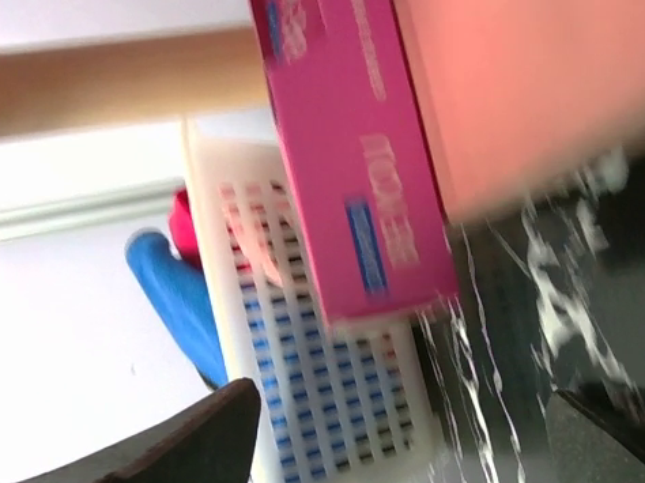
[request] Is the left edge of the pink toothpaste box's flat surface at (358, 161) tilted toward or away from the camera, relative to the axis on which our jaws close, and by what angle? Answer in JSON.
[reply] {"direction": "toward", "degrees": 6}
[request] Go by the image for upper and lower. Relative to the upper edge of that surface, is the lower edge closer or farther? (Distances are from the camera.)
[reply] Closer
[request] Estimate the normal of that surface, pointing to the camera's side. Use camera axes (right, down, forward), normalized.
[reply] x=-0.05, y=-0.12, z=-0.99
